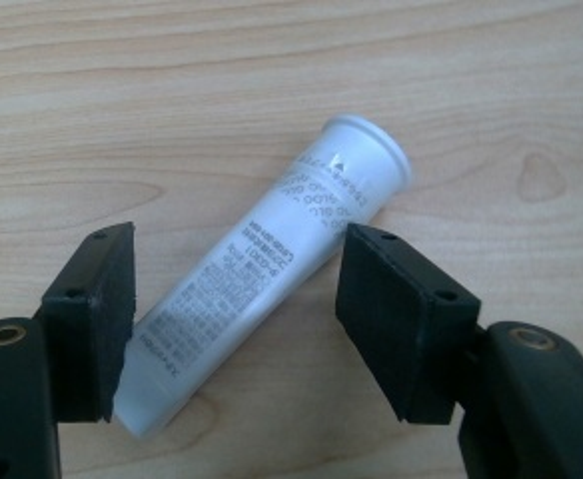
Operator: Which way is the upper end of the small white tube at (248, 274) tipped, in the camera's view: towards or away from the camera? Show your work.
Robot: Ends: upper (385, 132); lower (114, 413)
Axis, lower to upper (right, down, forward): [0.66, -0.71, 0.25]
Result: Away from the camera.
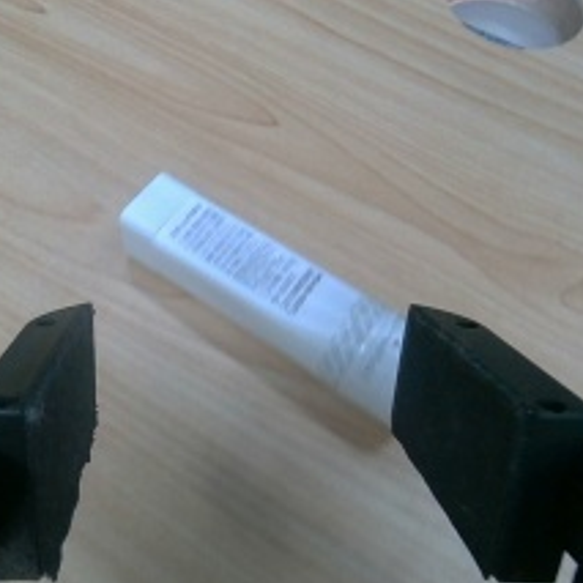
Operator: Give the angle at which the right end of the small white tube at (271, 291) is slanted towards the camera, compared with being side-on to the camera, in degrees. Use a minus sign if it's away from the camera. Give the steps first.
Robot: Ends: right (417, 389); left (131, 197)
Axis, left to right (right, down, forward): [0.81, 0.55, -0.22]
Result: 15
